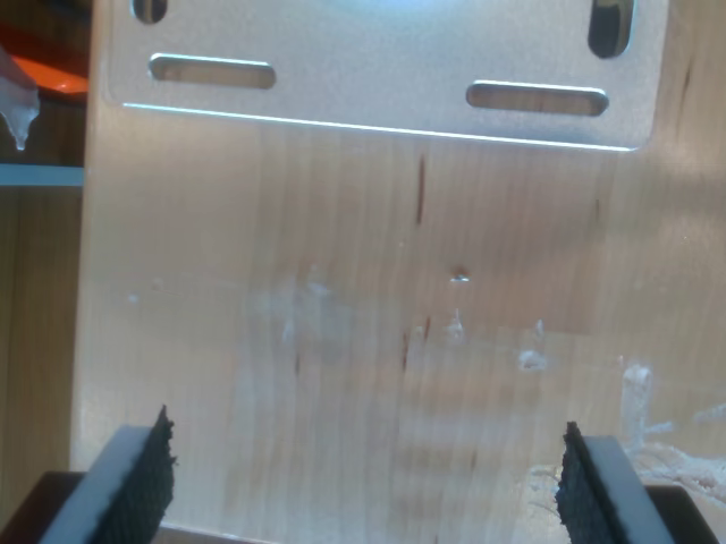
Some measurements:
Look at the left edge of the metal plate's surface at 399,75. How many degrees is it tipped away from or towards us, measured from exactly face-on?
5° away
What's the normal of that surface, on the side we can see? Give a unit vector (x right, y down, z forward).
x=-0.14, y=0.21, z=-0.97
